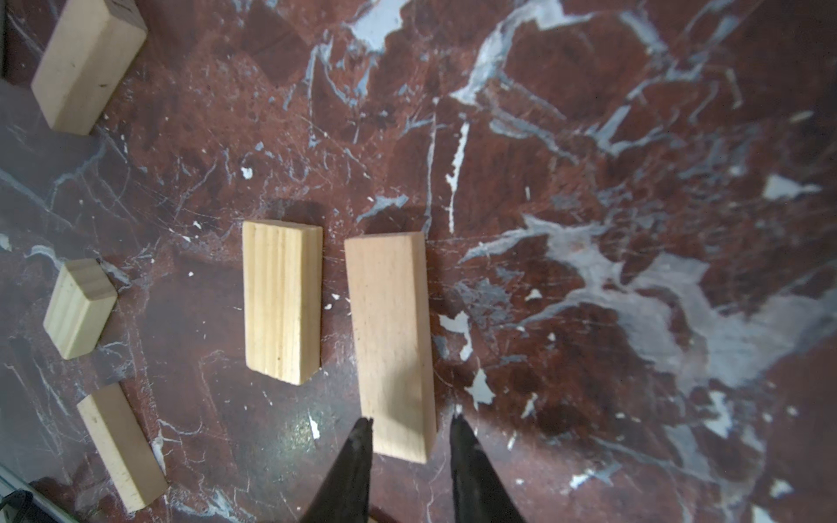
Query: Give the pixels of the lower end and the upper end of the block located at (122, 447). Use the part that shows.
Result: (150, 502) and (94, 392)
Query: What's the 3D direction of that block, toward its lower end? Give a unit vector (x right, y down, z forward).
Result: [0.49, 0.87, 0.00]
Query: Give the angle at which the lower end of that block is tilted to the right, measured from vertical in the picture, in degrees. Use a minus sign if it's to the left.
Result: 27
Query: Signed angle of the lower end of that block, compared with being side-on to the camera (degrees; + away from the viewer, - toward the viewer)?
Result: 1
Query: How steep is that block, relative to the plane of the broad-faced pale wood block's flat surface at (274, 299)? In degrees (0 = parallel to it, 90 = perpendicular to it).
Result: 0 deg
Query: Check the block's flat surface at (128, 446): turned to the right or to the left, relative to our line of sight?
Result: Right
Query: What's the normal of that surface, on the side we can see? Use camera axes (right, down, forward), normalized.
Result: [0.81, -0.45, -0.37]
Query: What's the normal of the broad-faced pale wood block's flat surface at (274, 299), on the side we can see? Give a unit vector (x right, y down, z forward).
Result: [-0.31, 0.16, -0.94]
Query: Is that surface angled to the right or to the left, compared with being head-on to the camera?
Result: Left
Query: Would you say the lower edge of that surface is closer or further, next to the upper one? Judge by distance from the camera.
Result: Further
